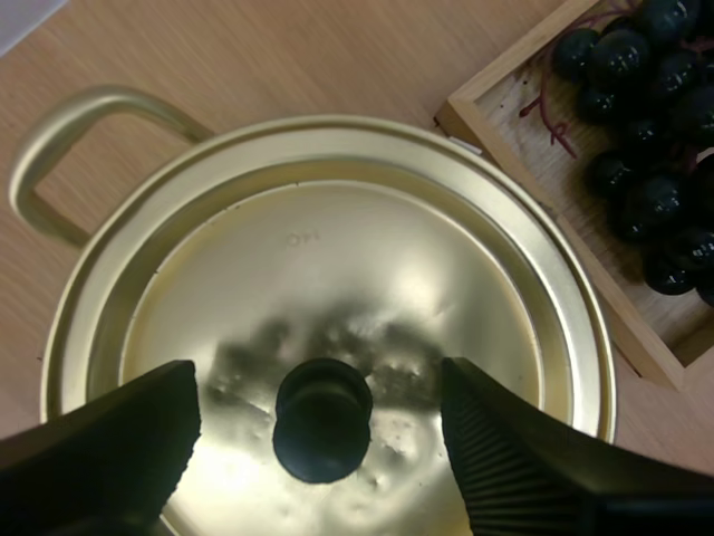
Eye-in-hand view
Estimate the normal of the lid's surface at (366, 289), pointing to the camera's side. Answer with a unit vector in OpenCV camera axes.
(-0.02, -0.05, -1.00)

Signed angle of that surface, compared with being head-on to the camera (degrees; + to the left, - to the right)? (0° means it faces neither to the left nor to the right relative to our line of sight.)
0

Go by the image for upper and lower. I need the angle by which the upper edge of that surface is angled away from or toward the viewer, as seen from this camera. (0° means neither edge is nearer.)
0 degrees

